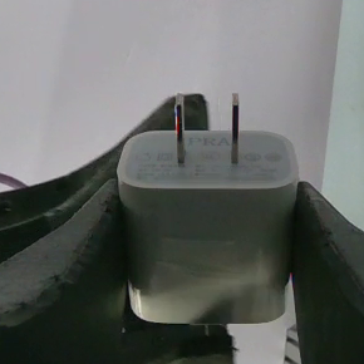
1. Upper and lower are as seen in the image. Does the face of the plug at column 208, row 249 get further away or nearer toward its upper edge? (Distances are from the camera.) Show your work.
Normal (right, down, forward): (-0.07, 0.52, -0.85)
Result: Nearer
